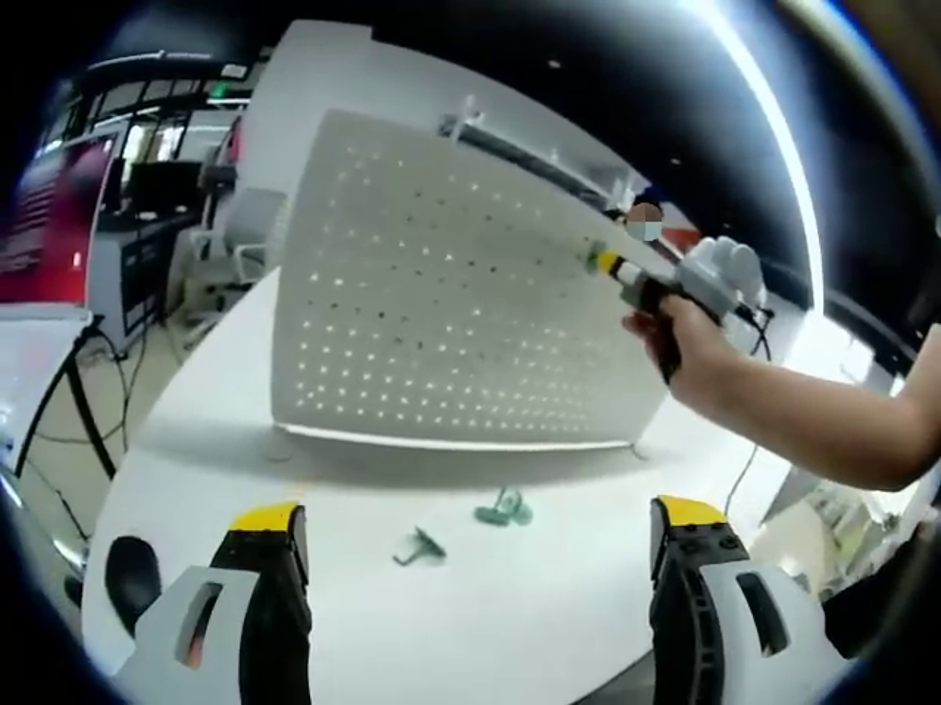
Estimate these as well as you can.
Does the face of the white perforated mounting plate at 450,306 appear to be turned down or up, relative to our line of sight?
down
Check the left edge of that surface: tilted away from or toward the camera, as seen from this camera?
toward
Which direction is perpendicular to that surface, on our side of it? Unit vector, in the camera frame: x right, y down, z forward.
(0.31, 0.47, -0.83)
